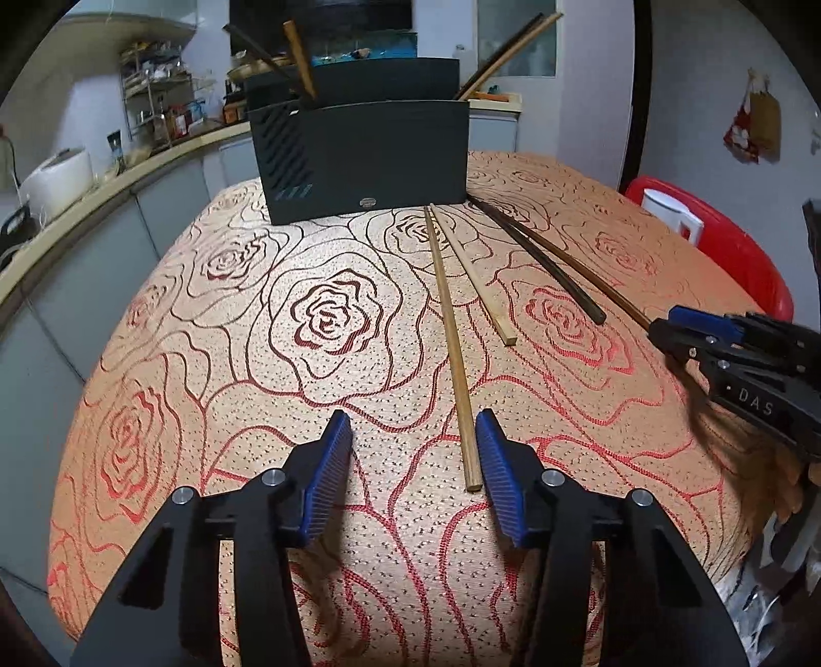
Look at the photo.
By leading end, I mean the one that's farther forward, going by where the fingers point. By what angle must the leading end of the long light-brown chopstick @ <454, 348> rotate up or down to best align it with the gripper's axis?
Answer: turn it 29° down
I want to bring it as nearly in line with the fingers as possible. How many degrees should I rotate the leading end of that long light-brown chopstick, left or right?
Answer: turn it 2° right
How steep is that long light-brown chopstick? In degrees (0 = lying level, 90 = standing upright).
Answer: 0°
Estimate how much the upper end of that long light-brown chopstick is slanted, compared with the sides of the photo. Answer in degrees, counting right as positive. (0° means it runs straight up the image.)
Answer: -10
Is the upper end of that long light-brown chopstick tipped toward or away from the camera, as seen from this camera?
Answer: away from the camera
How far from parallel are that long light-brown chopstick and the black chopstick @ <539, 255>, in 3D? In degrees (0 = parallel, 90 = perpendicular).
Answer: 11°
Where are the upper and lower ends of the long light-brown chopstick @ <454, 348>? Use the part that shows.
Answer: <426, 206> and <475, 491>
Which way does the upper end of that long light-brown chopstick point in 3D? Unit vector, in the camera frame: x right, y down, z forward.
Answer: (-0.03, -0.69, 0.73)
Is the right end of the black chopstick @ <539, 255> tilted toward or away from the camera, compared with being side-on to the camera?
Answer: toward the camera
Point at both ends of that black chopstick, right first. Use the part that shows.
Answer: <603, 323> and <469, 192>
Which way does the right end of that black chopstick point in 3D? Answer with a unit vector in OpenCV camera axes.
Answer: (0.23, 0.67, -0.71)
